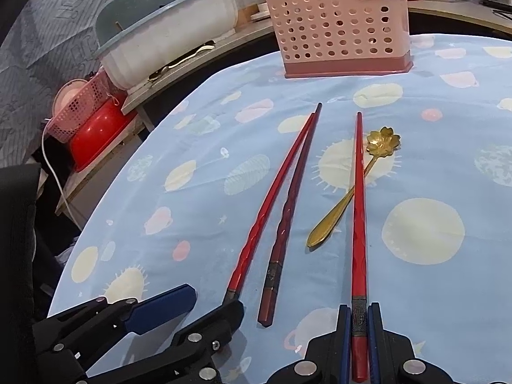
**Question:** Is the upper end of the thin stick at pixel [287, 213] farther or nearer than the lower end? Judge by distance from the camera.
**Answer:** farther

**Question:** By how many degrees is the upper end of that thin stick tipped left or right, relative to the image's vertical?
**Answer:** 14° right

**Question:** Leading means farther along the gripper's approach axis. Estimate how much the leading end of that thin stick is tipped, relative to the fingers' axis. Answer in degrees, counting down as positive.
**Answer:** -41

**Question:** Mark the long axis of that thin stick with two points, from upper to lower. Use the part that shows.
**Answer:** [320, 102] and [264, 326]

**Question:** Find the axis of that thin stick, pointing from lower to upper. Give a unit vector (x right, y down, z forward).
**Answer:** x=0.27, y=-0.71, z=0.65

